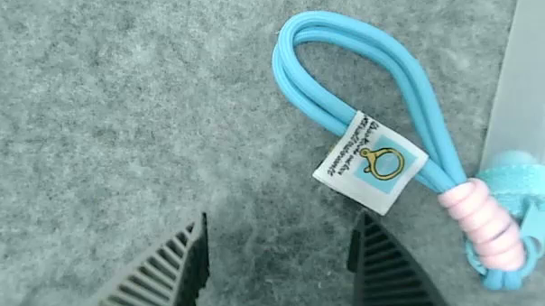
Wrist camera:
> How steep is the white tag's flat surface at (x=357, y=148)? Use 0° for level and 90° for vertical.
18 degrees
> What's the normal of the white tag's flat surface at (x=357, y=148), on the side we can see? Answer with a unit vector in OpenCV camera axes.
x=-0.08, y=0.03, z=-1.00
